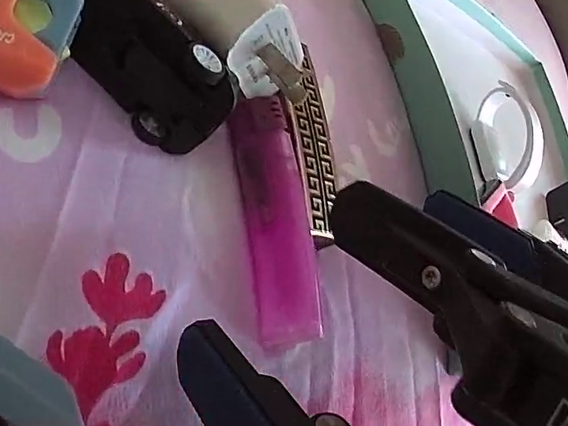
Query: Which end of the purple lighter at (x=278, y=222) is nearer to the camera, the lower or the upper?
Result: lower
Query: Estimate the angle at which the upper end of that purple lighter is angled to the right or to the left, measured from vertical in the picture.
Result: 8 degrees left
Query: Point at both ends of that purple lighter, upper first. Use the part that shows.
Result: (x=254, y=97) and (x=288, y=348)
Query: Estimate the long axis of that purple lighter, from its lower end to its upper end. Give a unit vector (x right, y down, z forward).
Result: x=-0.16, y=-0.94, z=0.29
